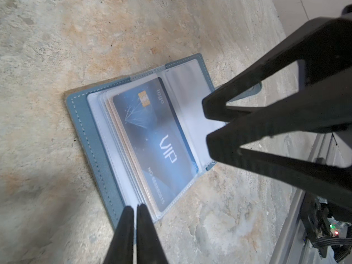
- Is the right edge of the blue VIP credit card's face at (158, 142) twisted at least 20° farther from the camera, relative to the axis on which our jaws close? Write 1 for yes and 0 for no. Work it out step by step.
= Normal (right, down, forward): [0.71, -0.13, -0.69]
Line between the fingertips: [0.97, -0.02, 0.23]
Result: 1
